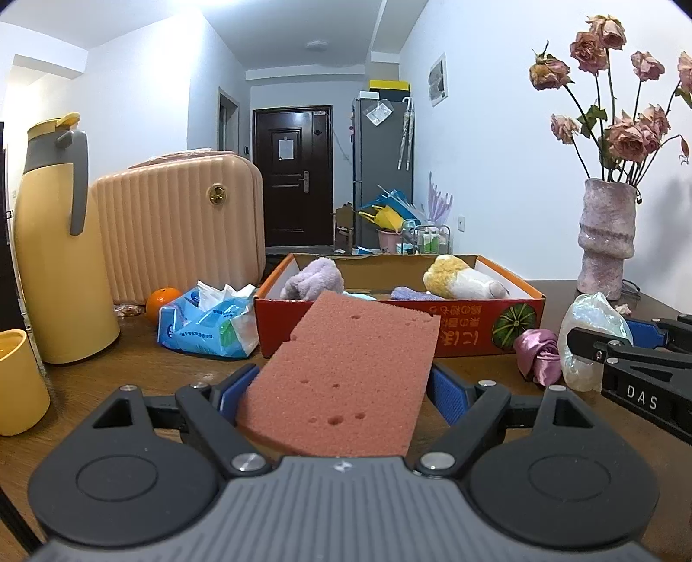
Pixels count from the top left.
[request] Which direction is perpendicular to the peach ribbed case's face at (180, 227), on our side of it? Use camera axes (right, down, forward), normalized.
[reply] (0.10, 0.28, -0.95)
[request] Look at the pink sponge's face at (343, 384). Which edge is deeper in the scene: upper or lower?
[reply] upper
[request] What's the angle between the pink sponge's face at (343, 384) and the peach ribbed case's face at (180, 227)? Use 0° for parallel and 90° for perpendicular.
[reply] 74°
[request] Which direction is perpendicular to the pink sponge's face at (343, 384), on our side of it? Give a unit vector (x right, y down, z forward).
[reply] (0.01, -0.84, -0.54)
